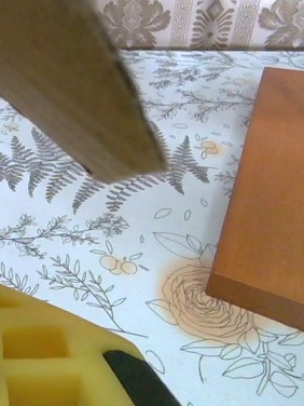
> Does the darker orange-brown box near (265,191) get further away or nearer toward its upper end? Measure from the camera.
further away
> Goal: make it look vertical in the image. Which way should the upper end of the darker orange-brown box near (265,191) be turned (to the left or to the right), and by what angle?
turn it 6 degrees to the left
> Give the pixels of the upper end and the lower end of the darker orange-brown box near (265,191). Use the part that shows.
(277,68) and (253,315)
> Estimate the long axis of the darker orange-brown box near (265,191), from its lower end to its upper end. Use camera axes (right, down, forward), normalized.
x=0.23, y=-0.67, z=0.71
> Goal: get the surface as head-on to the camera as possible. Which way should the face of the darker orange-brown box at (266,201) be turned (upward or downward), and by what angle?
turn it 47 degrees downward
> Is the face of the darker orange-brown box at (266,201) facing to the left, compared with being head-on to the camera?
no
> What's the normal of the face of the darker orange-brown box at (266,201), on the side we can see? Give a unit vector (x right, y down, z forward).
x=0.12, y=-0.70, z=-0.70
